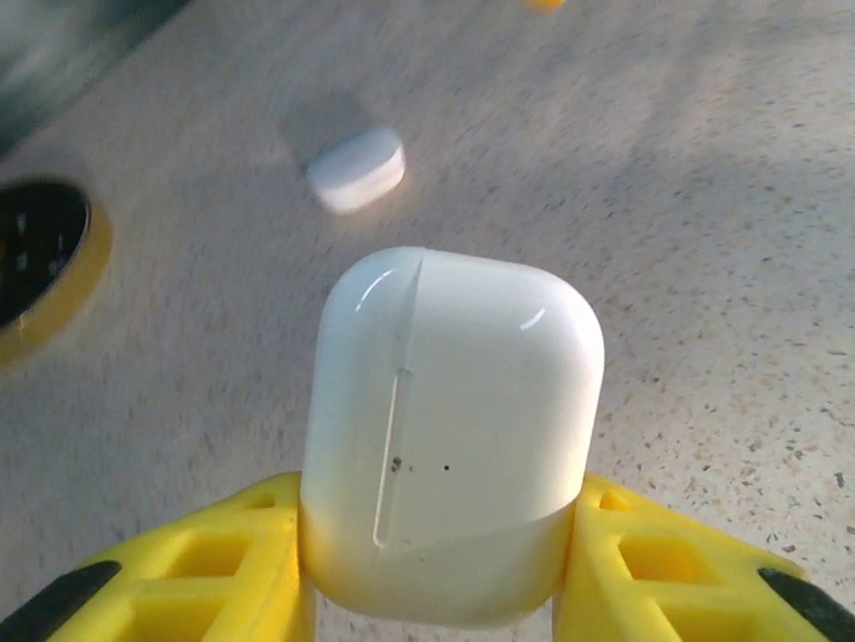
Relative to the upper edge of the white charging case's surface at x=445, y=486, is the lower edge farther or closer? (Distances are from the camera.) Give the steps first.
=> Normal (right, down, forward): [-0.01, 0.12, -0.99]
Result: Farther
